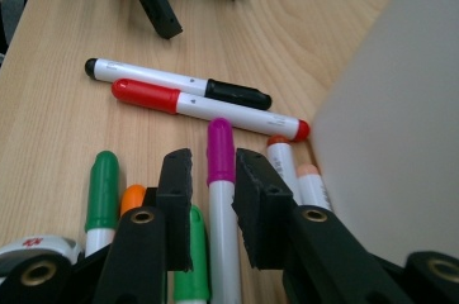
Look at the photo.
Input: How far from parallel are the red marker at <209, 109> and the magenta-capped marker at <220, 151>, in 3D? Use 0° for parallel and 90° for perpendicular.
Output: 81°
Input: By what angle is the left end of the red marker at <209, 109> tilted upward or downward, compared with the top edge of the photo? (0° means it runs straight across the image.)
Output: 13° up
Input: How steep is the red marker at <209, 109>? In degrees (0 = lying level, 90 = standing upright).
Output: 0°
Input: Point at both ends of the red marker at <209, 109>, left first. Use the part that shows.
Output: <111, 87> and <309, 131>
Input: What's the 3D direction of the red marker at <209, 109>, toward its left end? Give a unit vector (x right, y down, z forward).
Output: x=-0.97, y=-0.22, z=-0.11
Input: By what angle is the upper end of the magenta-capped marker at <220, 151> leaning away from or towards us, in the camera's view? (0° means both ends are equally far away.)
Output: 31° away
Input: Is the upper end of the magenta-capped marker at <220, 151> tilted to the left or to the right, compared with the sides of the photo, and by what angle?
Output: 0°
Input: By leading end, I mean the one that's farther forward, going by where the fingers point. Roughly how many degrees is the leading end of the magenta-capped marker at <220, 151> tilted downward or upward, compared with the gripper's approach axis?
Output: 42° up
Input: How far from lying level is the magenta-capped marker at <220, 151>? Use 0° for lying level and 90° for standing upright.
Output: 1°
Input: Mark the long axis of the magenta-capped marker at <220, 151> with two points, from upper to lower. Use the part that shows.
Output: <220, 118> and <220, 184>
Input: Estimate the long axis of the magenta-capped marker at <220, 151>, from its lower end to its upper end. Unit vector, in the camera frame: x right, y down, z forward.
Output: x=-0.02, y=-0.86, z=0.51
